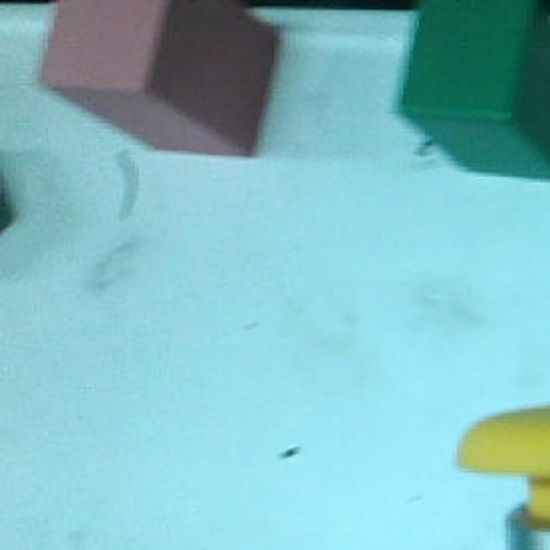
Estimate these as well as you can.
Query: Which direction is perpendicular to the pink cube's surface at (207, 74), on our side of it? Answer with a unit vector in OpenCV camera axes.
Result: (0.75, 0.08, -0.66)
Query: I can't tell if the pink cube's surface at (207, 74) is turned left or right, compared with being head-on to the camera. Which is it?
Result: right
